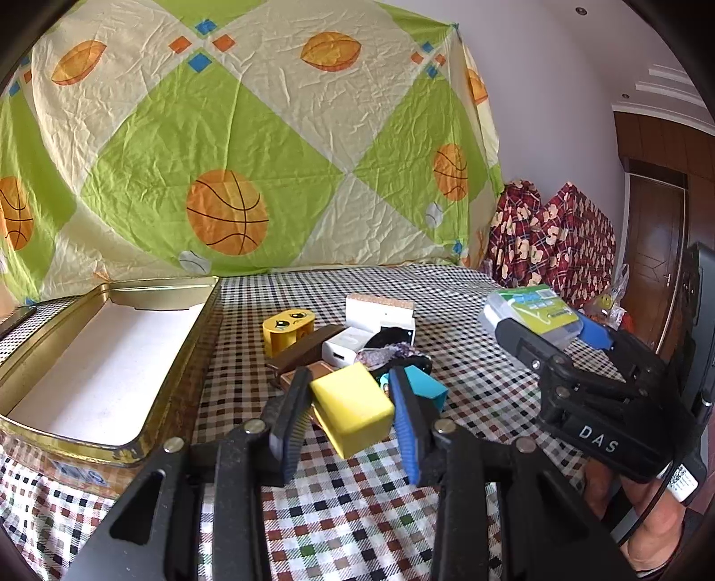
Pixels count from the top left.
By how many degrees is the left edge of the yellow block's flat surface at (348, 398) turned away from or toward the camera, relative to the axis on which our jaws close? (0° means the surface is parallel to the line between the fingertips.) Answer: 1° away
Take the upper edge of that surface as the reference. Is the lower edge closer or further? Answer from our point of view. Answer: closer
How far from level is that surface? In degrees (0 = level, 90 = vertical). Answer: 19°
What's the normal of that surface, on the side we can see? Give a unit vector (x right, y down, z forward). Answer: [0.02, -0.80, -0.60]
